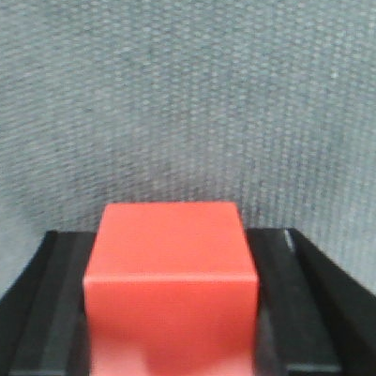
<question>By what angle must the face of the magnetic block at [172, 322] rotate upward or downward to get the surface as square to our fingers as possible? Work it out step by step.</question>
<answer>Normal (right, down, forward): [0.08, 0.47, -0.88]
Fingers: [-0.05, -0.46, 0.88]
Result: 0°</answer>
